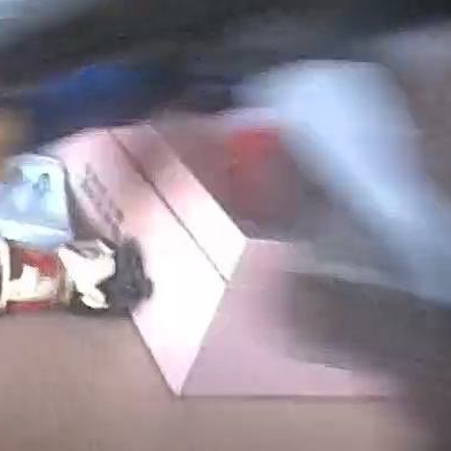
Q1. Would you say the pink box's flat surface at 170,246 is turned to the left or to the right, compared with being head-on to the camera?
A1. Left

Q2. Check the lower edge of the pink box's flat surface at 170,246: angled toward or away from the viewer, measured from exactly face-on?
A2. Toward

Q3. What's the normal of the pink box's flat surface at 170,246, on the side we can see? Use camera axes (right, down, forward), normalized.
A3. x=-0.82, y=-0.09, z=-0.56

